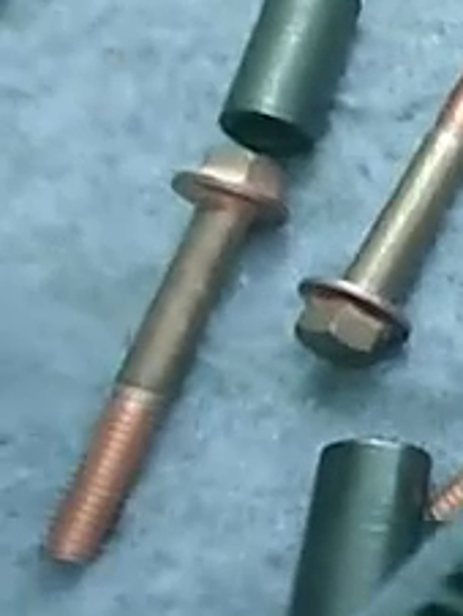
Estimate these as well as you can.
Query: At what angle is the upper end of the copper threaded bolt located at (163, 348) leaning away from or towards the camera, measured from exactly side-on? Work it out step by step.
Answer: Ends: upper (255, 153); lower (65, 563)
Axis, lower to upper (right, down, forward): [0.35, -0.92, 0.18]
Result: 9° away
